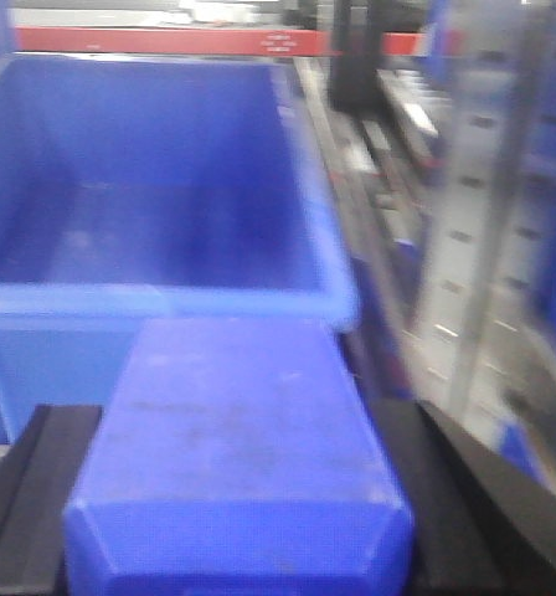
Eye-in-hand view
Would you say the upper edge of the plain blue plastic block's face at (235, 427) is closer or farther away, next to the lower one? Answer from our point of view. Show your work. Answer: Normal (right, down, forward): (0.03, -0.93, -0.37)
Result: farther away
